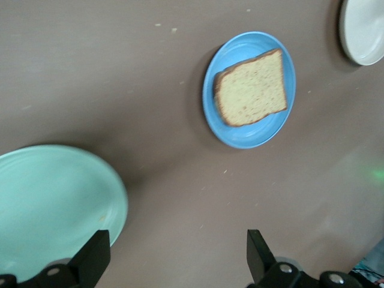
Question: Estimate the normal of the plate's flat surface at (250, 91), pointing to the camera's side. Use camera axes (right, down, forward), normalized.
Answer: (0.37, 0.25, -0.89)

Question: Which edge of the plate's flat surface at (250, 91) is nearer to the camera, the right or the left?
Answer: left

